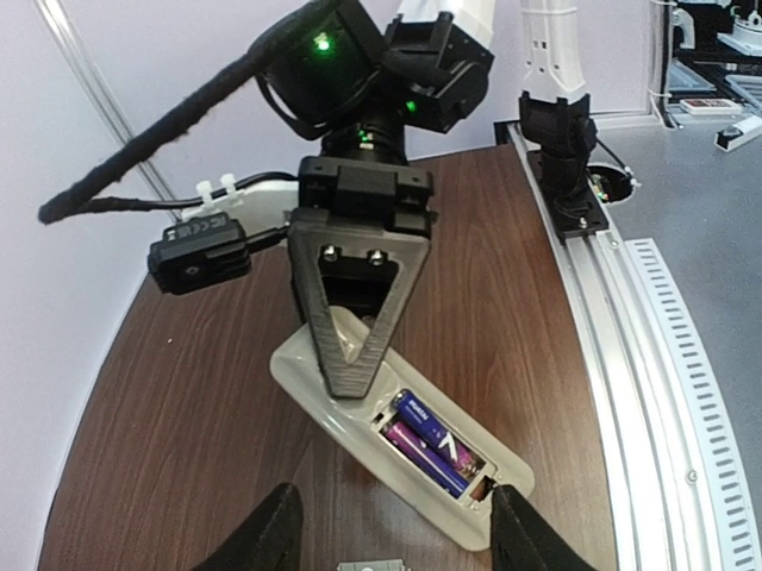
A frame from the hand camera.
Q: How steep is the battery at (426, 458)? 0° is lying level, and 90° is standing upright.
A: 24 degrees
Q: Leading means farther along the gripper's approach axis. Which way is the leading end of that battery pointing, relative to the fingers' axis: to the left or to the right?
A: To the left
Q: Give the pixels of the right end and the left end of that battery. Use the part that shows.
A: (464, 492) and (388, 423)
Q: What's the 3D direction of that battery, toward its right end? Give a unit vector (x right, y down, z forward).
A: [0.71, 0.64, -0.30]
